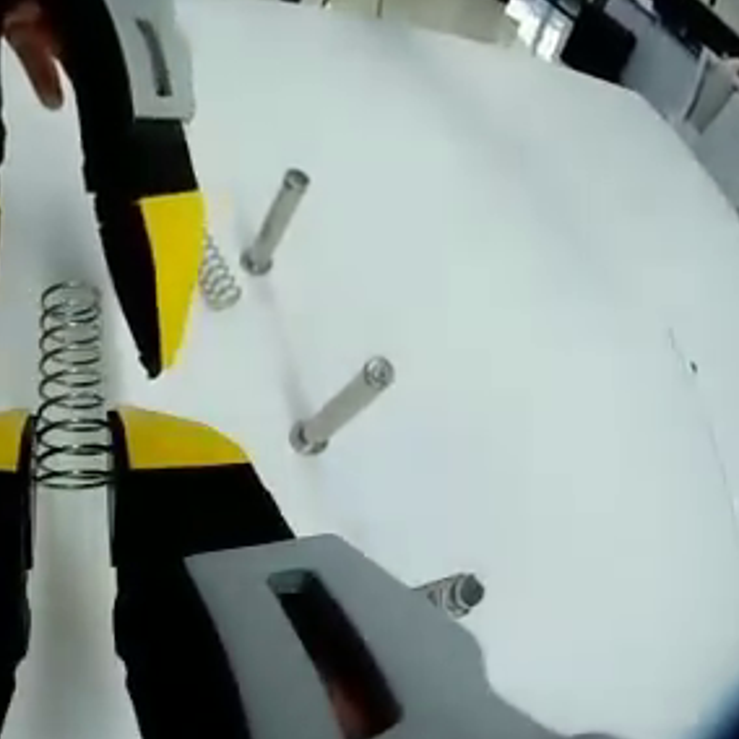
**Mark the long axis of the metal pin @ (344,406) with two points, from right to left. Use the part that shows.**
(390,361) and (295,449)

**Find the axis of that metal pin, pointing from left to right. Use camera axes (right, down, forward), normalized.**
x=0.49, y=-0.48, z=-0.72

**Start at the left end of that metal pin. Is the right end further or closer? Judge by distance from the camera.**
closer

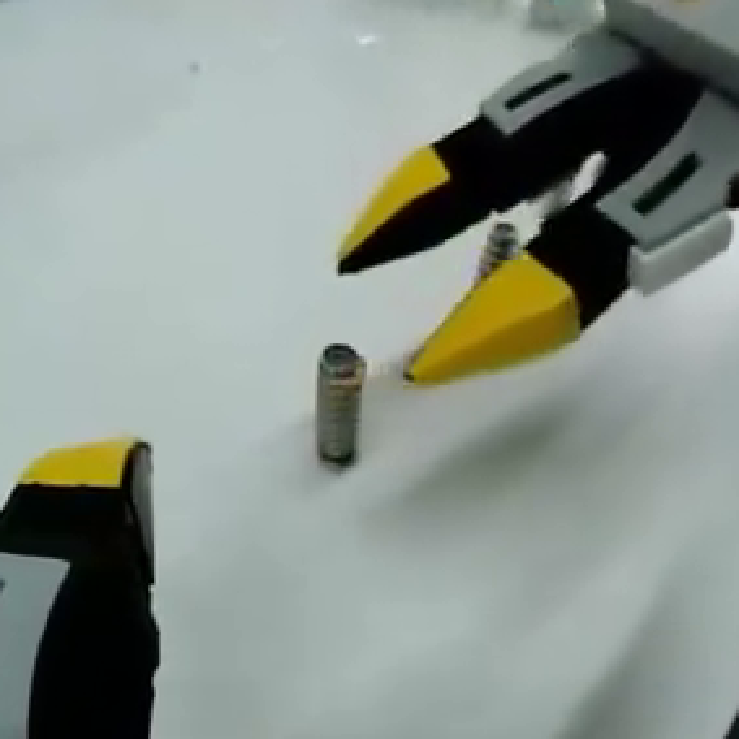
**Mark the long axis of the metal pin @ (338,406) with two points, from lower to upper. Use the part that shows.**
(335,466) and (342,345)

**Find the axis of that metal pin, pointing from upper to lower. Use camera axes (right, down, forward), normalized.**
x=-0.09, y=0.73, z=0.68

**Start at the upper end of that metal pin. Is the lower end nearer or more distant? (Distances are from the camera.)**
more distant

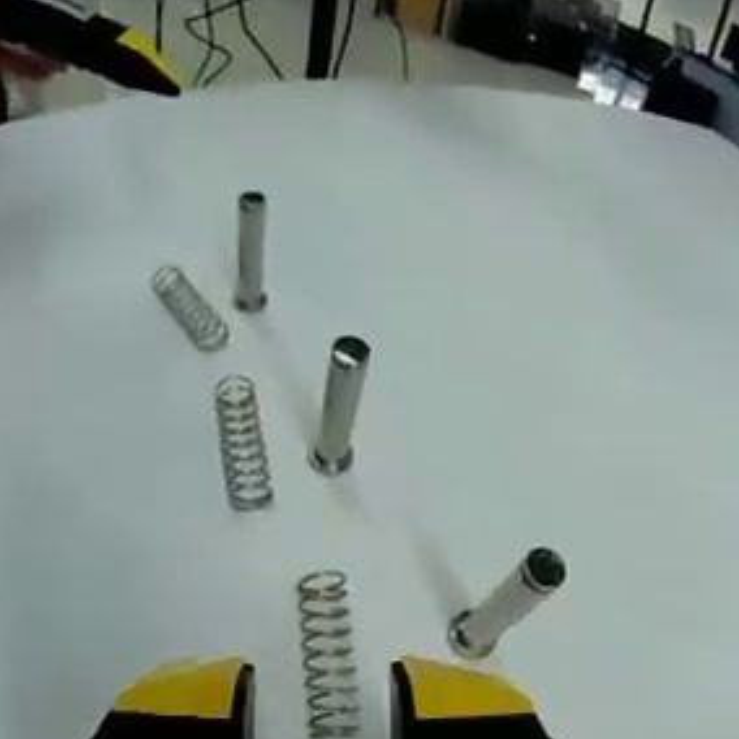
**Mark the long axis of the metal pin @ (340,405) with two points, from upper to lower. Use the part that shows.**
(353,336) and (327,475)

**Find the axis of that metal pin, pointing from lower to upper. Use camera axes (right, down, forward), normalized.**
x=0.16, y=-0.69, z=-0.71

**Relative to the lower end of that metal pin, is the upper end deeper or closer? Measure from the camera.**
closer

